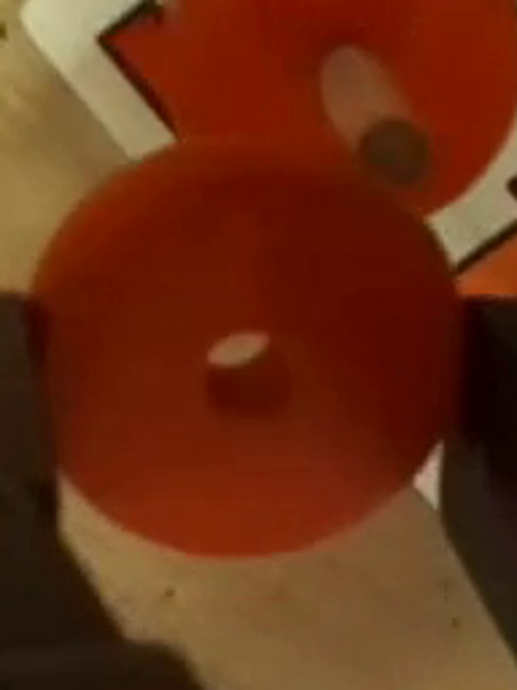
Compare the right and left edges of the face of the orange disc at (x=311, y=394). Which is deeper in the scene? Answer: The right edge.
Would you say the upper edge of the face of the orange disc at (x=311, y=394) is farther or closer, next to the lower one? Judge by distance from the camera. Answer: Closer.
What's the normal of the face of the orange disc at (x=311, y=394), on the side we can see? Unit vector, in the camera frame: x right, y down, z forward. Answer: (0.18, 0.26, -0.95)
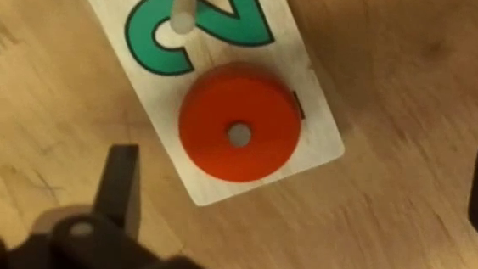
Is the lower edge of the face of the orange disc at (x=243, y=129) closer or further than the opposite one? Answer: Further.
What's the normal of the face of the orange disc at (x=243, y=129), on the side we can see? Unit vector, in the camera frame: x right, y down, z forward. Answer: (-0.04, 0.48, -0.88)
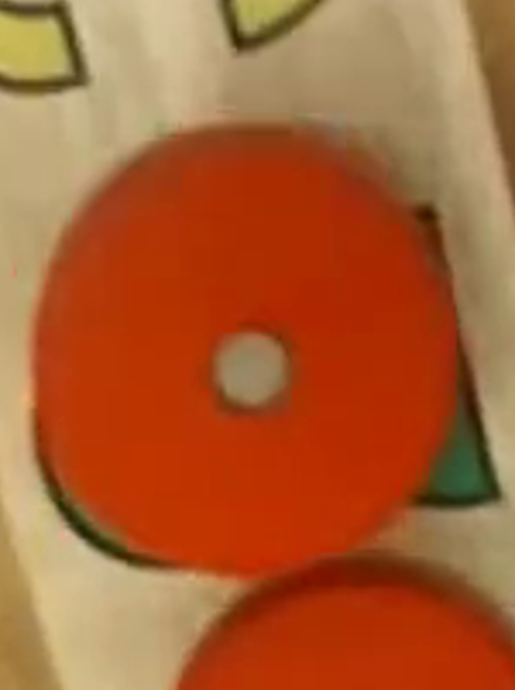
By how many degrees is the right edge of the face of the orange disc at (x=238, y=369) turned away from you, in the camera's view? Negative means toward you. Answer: 0
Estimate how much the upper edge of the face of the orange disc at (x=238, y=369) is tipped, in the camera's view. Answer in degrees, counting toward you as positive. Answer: 8
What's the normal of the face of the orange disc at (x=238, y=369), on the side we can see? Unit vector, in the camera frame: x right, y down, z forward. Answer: (0.01, 0.12, -0.99)
